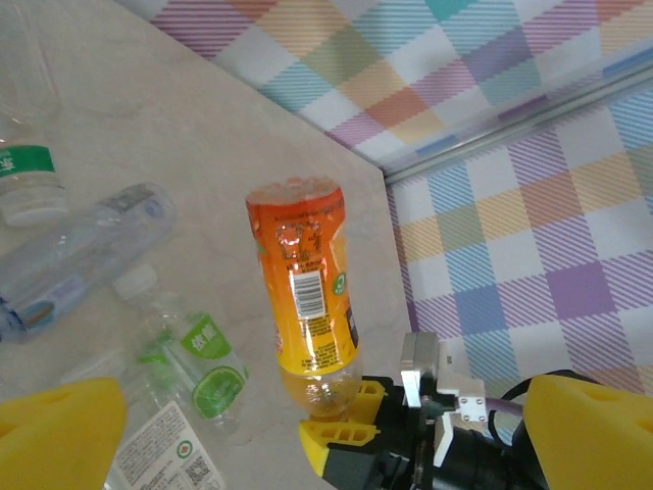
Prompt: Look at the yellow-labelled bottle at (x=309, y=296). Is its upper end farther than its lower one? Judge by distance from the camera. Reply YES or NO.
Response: NO

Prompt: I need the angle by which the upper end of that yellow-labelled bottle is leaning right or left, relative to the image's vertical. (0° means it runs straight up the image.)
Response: 9° left

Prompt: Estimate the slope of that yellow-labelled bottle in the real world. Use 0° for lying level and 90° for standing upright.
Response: 21°

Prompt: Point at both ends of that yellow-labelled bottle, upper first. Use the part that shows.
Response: (x=291, y=179) and (x=328, y=421)

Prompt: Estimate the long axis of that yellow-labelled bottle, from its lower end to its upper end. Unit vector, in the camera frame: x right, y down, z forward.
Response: [-0.12, -0.92, -0.37]

